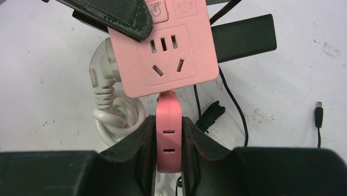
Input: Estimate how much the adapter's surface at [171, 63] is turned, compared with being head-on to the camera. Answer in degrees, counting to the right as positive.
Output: 3
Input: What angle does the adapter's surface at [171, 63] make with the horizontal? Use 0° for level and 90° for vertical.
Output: 33 degrees
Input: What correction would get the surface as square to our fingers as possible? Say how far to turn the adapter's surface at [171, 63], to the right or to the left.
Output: Turn it 4 degrees to the left
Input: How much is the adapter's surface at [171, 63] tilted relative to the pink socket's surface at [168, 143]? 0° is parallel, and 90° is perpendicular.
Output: 3 degrees
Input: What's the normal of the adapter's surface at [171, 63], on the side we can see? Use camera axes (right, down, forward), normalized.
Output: [0.07, 0.17, -0.98]
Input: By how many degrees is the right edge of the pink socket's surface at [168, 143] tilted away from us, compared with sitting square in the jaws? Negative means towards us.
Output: 1
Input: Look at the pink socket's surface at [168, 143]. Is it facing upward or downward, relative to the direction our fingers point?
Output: Upward
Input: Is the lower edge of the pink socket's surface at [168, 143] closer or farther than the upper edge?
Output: Farther
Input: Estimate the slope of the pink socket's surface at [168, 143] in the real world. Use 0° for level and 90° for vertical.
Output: 32 degrees
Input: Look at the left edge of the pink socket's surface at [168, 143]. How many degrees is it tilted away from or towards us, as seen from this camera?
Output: 0 degrees
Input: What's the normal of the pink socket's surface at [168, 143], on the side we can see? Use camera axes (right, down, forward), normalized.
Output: [0.02, 0.17, -0.99]
